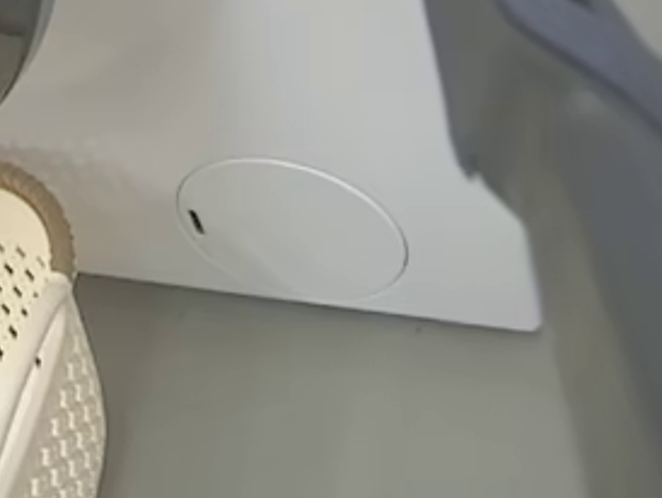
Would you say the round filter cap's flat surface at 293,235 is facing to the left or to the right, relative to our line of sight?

To the left.

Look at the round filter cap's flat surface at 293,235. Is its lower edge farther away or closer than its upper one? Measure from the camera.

Farther away.

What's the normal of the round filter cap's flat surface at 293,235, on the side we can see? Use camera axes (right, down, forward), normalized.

(-0.20, 0.82, -0.54)

